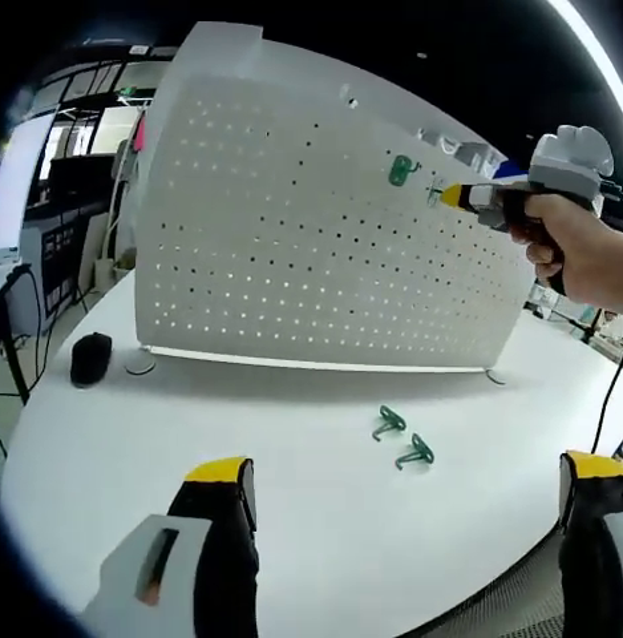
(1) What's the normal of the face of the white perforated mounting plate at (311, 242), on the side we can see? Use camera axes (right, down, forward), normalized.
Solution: [0.18, 0.43, -0.88]
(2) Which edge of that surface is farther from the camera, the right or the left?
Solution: the right edge
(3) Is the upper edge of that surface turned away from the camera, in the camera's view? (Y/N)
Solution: N
